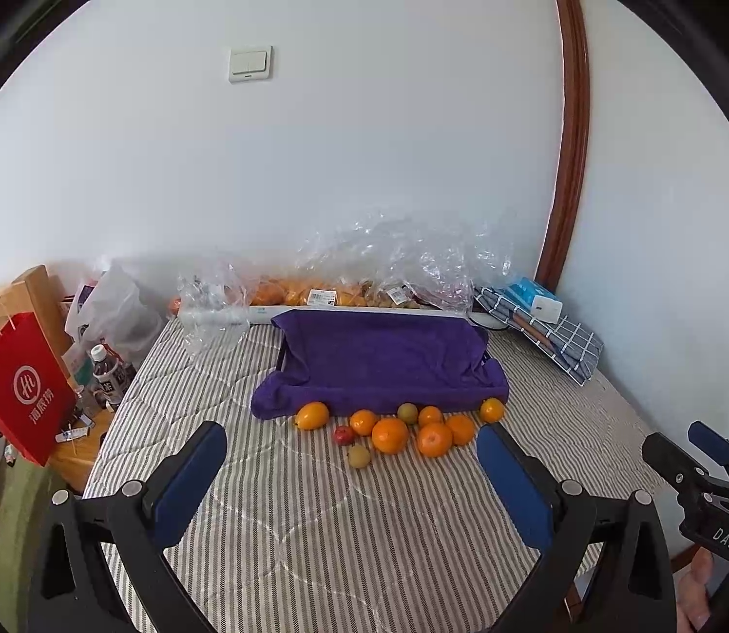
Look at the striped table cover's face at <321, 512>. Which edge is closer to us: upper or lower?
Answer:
Lower.
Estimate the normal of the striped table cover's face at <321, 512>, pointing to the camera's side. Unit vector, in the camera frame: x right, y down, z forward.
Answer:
x=0.09, y=-0.88, z=-0.48
